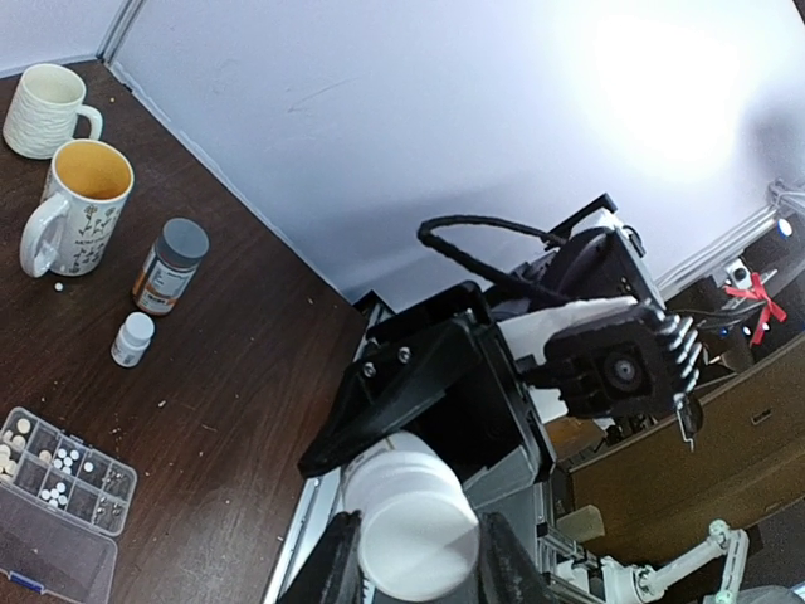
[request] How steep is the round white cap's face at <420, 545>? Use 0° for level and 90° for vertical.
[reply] 58 degrees
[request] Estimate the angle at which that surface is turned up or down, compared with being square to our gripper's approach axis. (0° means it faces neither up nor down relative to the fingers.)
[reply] Up by 29 degrees
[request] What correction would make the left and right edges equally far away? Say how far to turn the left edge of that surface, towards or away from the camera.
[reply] Turn it away from the camera by 4 degrees
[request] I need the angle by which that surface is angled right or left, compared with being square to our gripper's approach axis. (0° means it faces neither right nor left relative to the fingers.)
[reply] Right by 3 degrees
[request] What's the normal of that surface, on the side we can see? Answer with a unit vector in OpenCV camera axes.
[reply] (0.01, -0.11, -0.99)
